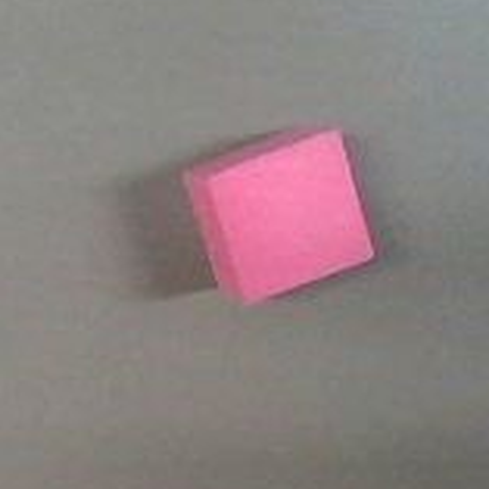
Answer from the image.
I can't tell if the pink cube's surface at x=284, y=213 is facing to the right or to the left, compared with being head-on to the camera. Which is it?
Right.
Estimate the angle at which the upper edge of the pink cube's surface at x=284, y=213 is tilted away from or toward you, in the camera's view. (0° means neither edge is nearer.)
3 deg toward.
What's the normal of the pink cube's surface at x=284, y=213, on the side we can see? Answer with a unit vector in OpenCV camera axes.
(0.18, 0.08, -0.98)
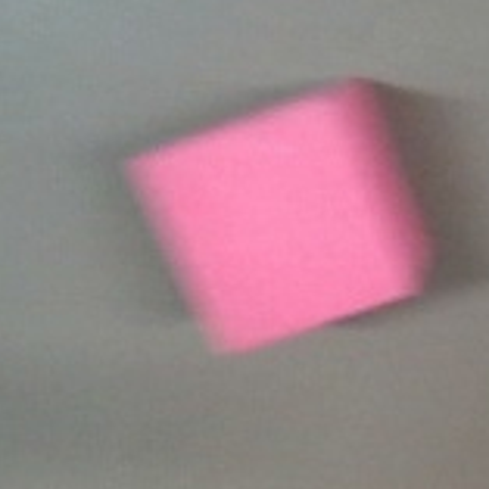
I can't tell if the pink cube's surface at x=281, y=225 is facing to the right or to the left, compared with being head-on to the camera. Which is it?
Left.
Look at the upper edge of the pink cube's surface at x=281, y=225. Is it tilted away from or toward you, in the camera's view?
Toward.
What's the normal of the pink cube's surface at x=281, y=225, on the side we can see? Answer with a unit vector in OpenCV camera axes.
(-0.25, 0.20, -0.95)
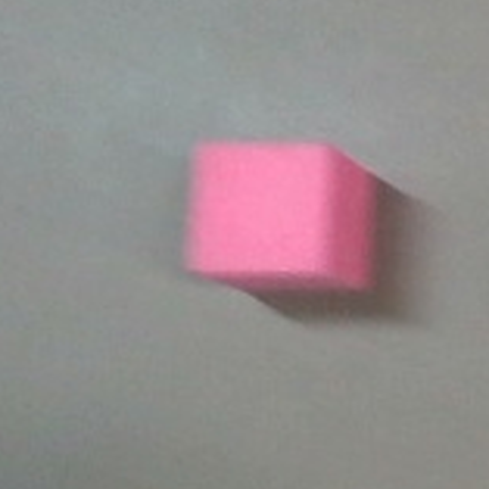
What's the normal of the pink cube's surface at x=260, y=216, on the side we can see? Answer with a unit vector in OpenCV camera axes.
(-0.42, -0.19, -0.89)
